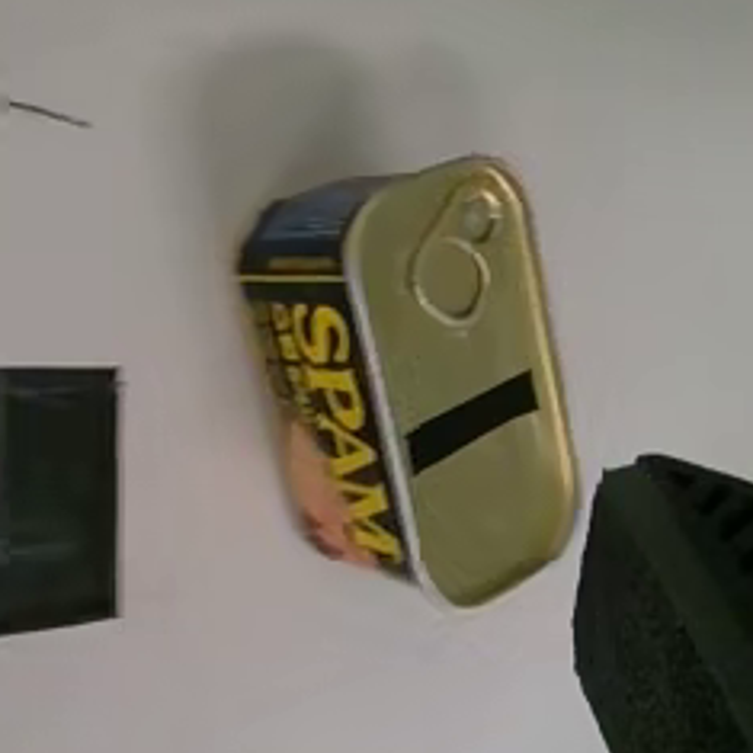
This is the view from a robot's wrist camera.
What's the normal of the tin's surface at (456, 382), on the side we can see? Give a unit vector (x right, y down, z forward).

(0.55, 0.09, -0.83)

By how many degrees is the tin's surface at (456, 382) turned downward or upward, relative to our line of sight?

7 deg downward

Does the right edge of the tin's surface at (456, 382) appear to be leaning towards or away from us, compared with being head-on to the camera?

away from us

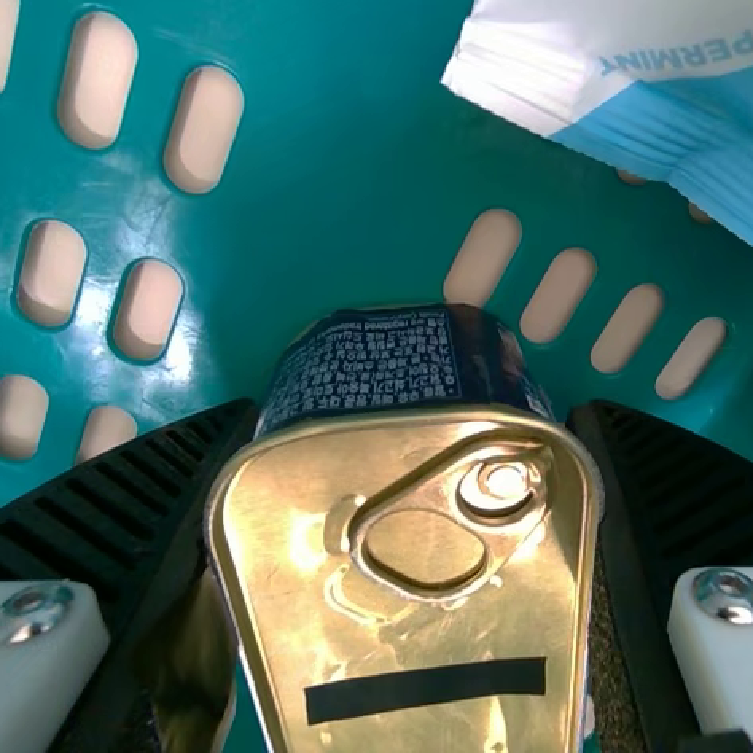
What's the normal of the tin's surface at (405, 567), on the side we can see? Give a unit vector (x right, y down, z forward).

(-0.04, 0.38, -0.93)

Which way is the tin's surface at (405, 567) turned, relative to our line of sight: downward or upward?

downward

